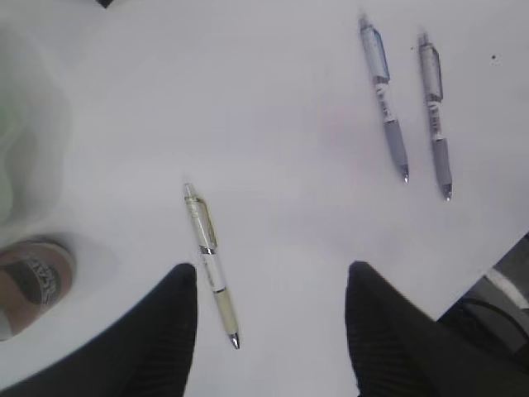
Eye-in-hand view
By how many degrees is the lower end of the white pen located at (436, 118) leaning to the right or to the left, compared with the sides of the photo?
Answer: right by 7 deg
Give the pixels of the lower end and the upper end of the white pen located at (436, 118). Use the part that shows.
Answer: (445, 200) and (426, 32)
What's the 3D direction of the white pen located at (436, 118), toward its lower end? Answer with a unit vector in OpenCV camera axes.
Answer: x=0.14, y=0.99, z=0.08
